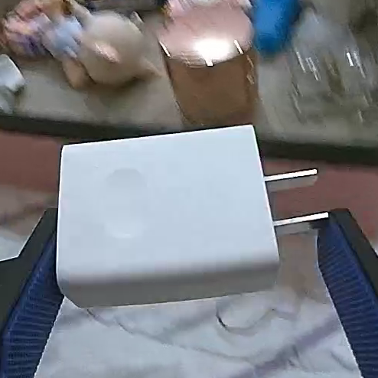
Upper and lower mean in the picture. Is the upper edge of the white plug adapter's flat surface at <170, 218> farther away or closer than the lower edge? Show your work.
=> Normal (right, down, forward): (-0.05, -0.48, -0.88)
Result: farther away
